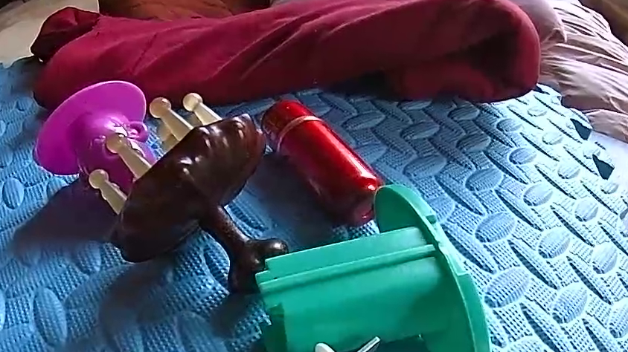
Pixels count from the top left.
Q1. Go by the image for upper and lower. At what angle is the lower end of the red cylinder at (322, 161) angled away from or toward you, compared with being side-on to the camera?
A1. 38 degrees toward

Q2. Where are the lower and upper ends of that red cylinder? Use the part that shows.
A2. (369, 220) and (272, 105)

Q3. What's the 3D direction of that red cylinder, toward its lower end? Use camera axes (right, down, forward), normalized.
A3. [0.50, 0.64, -0.59]

